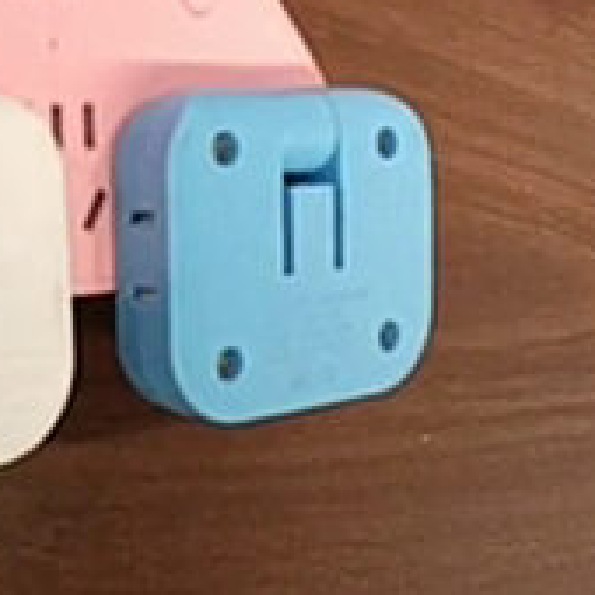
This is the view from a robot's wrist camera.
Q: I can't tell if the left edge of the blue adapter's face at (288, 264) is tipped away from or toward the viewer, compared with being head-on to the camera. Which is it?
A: Toward
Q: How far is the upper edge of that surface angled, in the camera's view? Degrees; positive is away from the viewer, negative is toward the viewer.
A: -4
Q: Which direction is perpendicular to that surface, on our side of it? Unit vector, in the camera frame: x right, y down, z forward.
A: (0.68, 0.08, -0.73)
